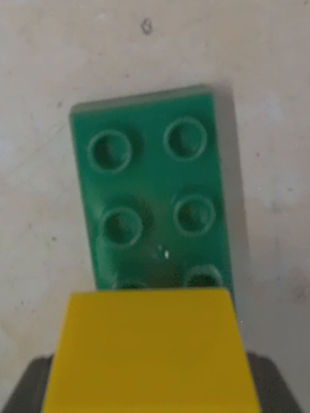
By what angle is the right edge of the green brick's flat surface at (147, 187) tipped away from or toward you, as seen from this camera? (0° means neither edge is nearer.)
away from me by 3 deg

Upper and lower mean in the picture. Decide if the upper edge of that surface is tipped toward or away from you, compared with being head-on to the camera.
toward me

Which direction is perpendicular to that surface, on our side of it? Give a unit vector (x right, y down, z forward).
[0.05, 0.39, -0.92]

